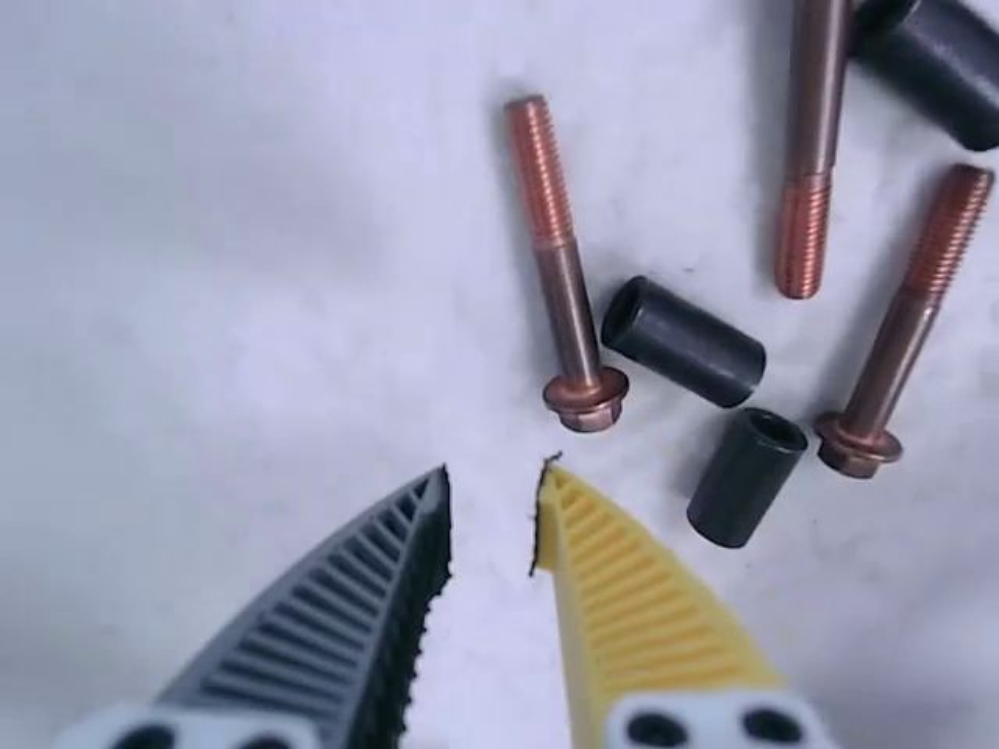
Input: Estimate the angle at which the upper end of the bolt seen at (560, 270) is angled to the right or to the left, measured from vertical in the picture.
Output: 11 degrees left.
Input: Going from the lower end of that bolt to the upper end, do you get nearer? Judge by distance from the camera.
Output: Yes.
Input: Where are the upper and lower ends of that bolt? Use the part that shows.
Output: (525, 97) and (593, 432)
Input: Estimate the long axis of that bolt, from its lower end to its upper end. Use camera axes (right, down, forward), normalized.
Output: x=-0.23, y=-0.90, z=-0.36
